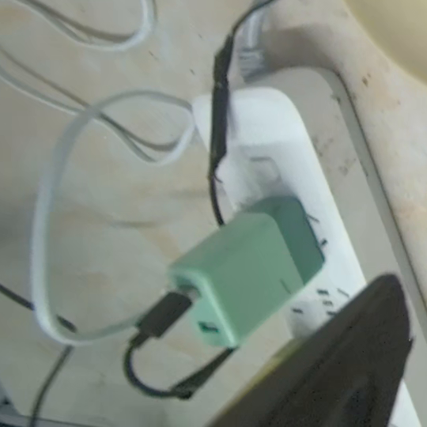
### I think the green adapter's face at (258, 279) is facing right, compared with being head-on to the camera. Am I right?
Yes

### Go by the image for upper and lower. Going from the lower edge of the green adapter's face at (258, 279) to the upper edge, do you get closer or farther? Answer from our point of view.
Closer

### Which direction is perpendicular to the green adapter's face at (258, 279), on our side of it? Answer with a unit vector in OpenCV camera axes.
(0.40, 0.21, -0.89)

